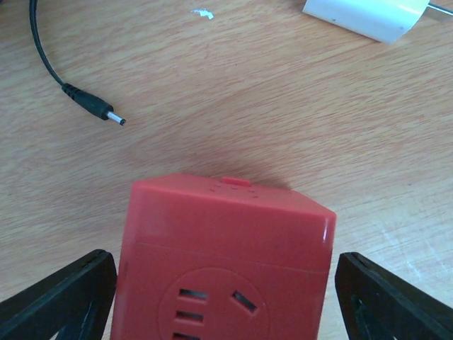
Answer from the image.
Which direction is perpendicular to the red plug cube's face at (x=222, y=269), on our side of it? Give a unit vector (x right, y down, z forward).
(-0.04, 0.03, -1.00)

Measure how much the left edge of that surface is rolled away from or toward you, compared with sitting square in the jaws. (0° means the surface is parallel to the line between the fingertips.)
away from me by 2°

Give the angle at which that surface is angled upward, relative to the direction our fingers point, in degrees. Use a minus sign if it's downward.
24

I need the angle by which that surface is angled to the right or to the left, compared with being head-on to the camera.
to the left by 3°

